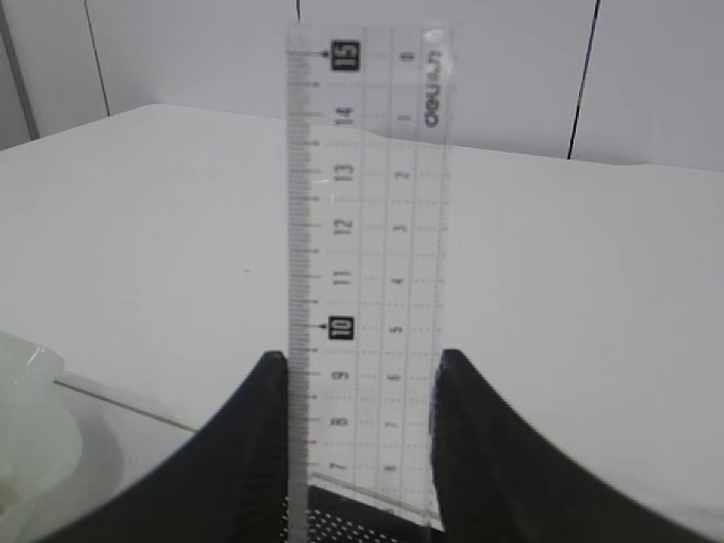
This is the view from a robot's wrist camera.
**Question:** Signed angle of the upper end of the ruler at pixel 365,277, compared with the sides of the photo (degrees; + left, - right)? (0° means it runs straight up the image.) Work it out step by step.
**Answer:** Ends: upper 362,25; lower 368,541
Result: 1

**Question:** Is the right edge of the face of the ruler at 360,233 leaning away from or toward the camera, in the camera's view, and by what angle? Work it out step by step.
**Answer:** Normal (right, down, forward): [0.01, 0.28, -0.96]
Result: 0°.

